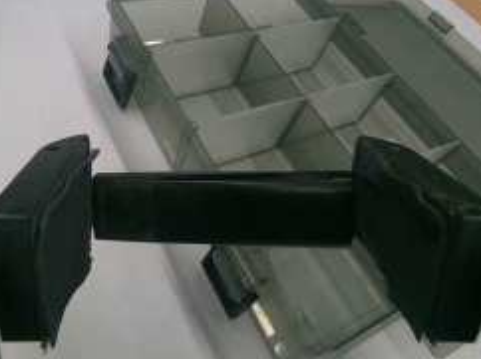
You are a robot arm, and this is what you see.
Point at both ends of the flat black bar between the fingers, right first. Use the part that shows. [354, 206] and [92, 210]
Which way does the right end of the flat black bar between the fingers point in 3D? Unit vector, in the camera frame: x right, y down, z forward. x=1.00, y=-0.03, z=0.02
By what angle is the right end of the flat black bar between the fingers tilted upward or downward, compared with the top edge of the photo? 1° up
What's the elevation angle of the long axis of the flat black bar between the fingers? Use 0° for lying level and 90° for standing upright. 17°
